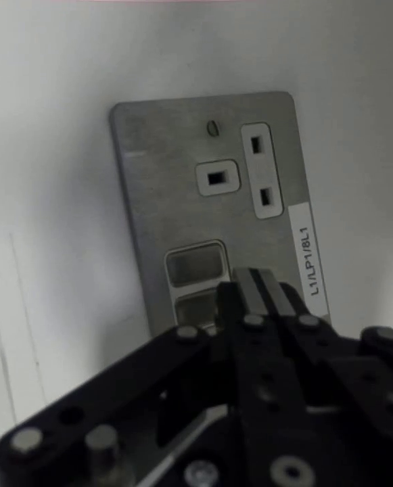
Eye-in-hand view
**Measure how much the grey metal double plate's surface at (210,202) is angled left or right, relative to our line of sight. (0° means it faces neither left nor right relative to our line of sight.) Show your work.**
Normal (right, down, forward): (0.48, -0.03, -0.88)
Result: Right by 30 degrees

